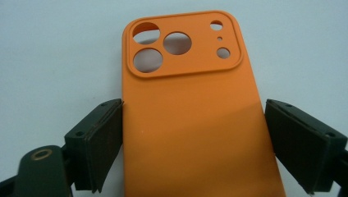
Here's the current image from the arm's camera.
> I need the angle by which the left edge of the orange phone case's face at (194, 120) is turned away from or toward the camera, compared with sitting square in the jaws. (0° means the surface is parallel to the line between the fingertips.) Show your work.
Normal (right, down, forward): (-0.02, -0.24, -0.97)
Line between the fingertips: (1.00, 0.00, 0.00)
Result: away by 1°
